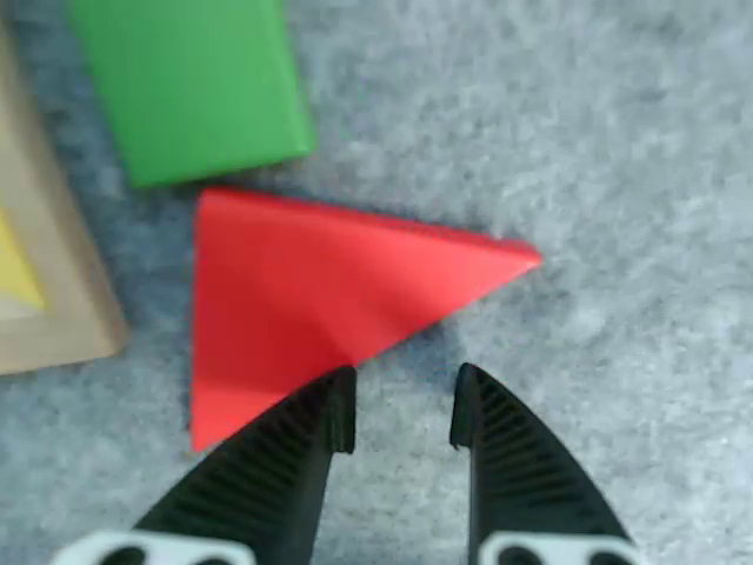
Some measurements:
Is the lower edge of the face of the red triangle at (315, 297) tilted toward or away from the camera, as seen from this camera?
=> Away from the camera
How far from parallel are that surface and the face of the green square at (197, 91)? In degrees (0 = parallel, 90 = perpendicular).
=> 6°
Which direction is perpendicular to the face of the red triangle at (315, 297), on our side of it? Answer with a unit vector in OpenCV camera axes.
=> [-0.05, 0.43, -0.90]
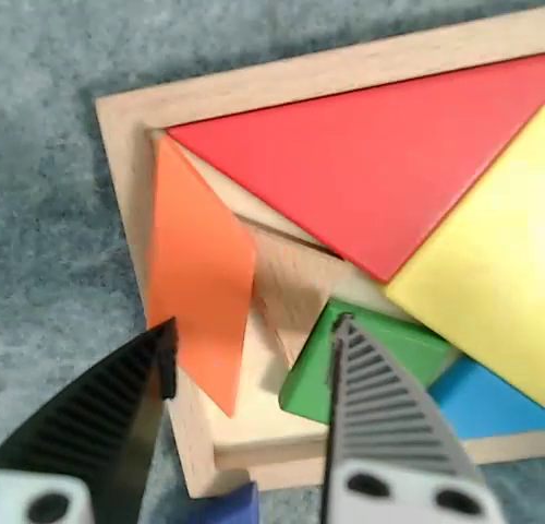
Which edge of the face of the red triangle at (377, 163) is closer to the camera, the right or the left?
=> The left edge
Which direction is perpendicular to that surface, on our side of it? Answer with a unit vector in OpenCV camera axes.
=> [0.12, 0.29, -0.95]
